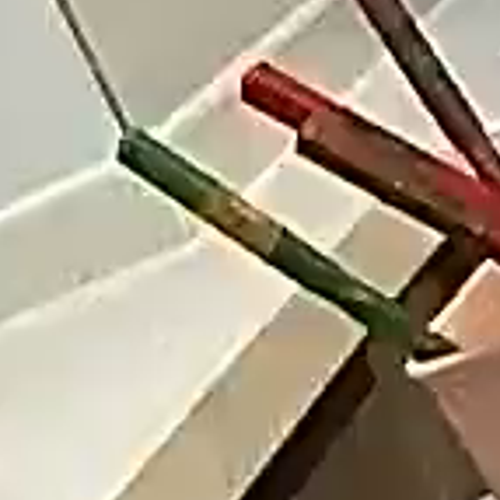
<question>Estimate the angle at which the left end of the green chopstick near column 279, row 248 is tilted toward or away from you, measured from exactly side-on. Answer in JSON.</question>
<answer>{"direction": "toward", "degrees": 9}</answer>
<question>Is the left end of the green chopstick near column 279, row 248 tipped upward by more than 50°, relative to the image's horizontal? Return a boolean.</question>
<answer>False</answer>
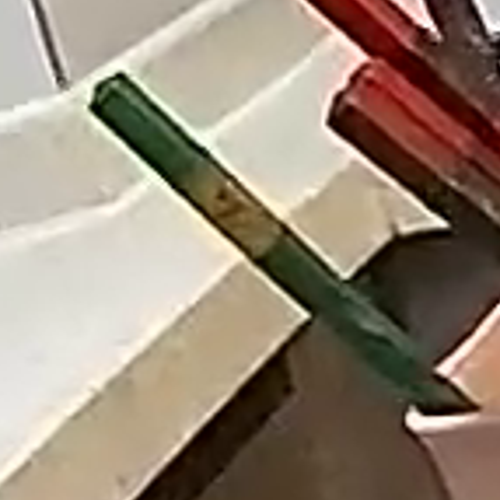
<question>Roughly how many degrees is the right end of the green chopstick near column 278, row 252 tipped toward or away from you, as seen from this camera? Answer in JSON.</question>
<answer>{"direction": "away", "degrees": 14}</answer>
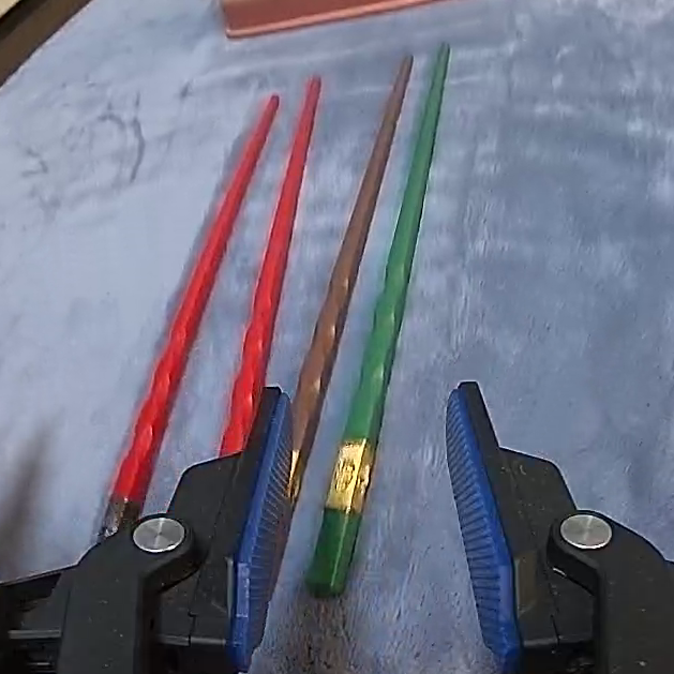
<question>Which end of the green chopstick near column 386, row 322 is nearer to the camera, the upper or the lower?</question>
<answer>The lower end</answer>
